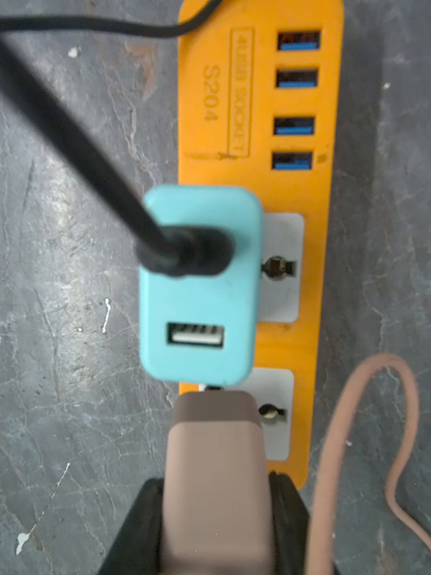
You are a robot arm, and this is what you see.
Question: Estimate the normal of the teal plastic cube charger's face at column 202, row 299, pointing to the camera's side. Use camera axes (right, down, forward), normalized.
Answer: x=-0.11, y=0.16, z=-0.98

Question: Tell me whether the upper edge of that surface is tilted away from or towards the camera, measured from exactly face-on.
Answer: Towards.

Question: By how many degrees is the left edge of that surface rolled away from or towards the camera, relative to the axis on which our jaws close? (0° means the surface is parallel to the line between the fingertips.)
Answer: Away by 7°.

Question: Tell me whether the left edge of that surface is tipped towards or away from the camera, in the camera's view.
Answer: Away.

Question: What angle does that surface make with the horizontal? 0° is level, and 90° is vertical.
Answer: 1°.

